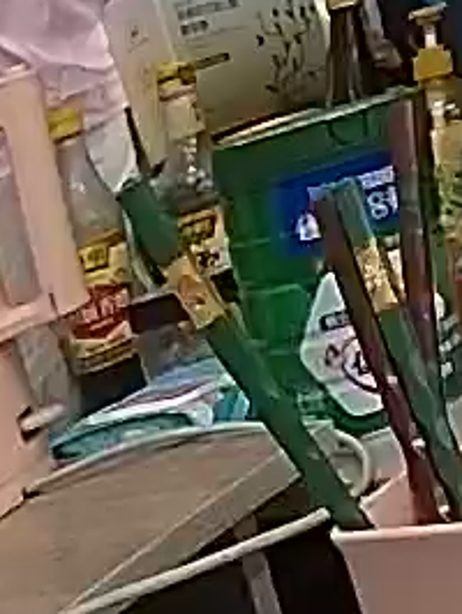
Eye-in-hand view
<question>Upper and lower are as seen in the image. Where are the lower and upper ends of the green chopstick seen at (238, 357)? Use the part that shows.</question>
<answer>(362, 530) and (122, 183)</answer>
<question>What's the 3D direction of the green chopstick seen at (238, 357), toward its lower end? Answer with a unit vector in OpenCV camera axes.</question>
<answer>x=0.59, y=0.80, z=0.13</answer>
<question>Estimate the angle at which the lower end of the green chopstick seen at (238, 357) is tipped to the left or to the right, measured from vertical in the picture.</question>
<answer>35° right</answer>
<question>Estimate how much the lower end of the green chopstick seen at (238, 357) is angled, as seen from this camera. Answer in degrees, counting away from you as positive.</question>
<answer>9</answer>
